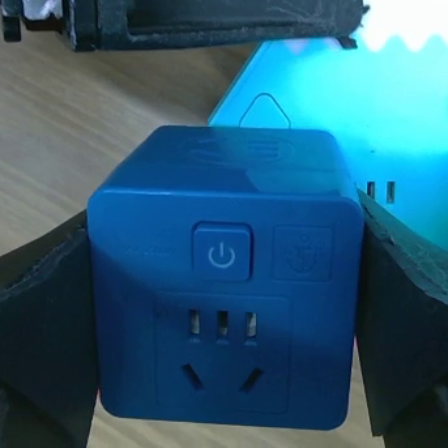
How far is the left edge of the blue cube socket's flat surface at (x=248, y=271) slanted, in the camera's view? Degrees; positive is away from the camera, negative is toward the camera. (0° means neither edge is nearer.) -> 3
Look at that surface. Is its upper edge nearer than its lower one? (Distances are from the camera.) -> yes
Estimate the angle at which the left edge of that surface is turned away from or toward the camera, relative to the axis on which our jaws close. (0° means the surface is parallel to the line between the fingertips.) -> away by 2 degrees
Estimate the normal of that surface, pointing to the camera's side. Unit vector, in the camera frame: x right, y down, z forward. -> (-0.10, 0.34, -0.93)
